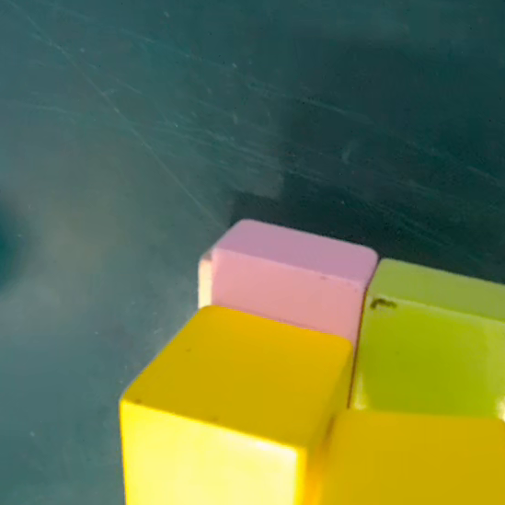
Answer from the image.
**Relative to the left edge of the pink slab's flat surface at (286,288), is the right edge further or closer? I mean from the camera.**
closer

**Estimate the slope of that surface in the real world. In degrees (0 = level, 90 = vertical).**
6°

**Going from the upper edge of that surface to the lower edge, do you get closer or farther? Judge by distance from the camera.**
farther

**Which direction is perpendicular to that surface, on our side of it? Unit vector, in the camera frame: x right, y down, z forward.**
[-0.37, 0.29, -0.88]

